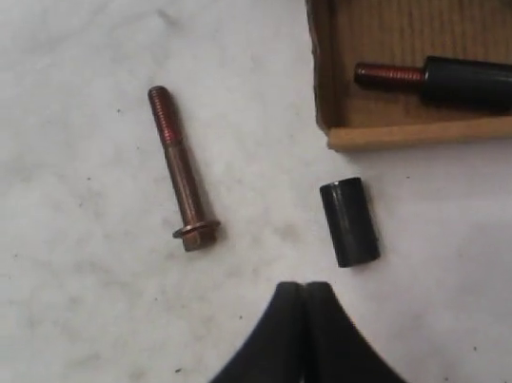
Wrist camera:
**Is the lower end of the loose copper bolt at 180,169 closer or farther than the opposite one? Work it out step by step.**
Ends: lower 201,248; upper 157,86
Axis, upper to lower (right, down, forward): x=0.28, y=0.93, z=-0.25
Result: closer

